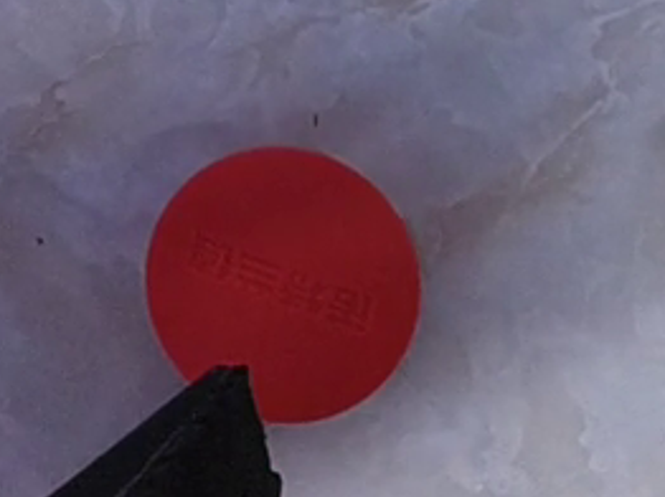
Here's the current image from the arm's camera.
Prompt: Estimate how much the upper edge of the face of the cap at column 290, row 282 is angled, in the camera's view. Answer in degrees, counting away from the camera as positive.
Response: 2

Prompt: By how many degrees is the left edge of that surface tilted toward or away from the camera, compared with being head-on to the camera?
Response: 4° away

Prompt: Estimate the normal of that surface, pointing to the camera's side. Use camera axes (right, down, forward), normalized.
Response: (-0.03, -0.07, -1.00)

